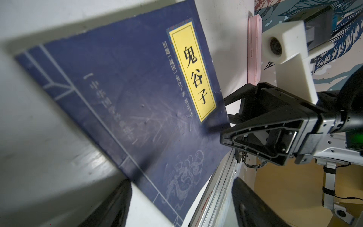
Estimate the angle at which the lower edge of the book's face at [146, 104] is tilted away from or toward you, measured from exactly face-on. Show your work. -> Normal (right, down, forward): (0.73, 0.14, -0.67)
Result: away by 6 deg
